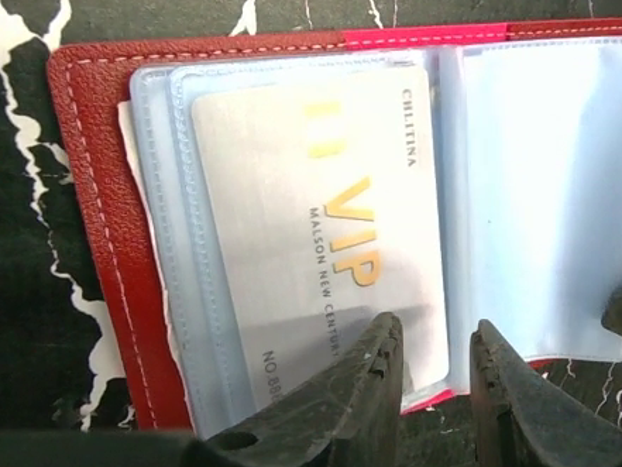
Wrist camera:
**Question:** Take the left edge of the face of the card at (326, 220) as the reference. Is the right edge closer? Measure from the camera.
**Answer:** no

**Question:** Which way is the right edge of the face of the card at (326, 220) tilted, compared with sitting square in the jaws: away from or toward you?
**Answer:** away from me

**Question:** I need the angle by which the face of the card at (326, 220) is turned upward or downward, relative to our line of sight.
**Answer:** 14° downward

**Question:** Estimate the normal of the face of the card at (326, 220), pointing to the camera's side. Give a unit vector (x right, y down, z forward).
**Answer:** [0.33, 0.24, -0.91]

